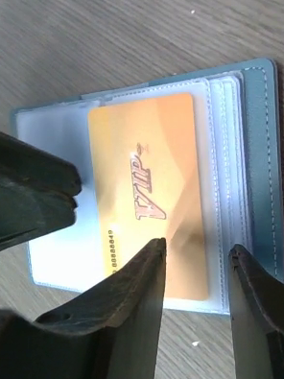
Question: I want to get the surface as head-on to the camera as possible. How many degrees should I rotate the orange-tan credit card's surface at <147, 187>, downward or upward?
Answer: Turn it up by 8°

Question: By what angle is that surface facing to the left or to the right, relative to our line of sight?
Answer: Left by 37°

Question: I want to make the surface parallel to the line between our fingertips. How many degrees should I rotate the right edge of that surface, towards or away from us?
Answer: Turn it away from us by 28°

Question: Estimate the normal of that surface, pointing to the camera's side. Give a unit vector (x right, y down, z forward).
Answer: x=-0.60, y=0.12, z=-0.79

